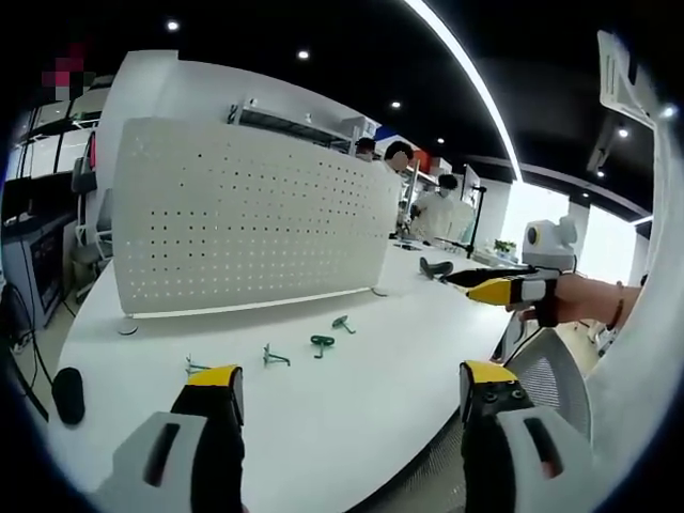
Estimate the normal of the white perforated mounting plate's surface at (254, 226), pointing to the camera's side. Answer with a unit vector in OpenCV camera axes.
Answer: (0.62, 0.31, -0.72)
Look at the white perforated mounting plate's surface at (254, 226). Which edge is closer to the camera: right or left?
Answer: The left edge
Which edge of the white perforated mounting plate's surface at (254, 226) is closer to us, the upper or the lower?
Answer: The upper edge
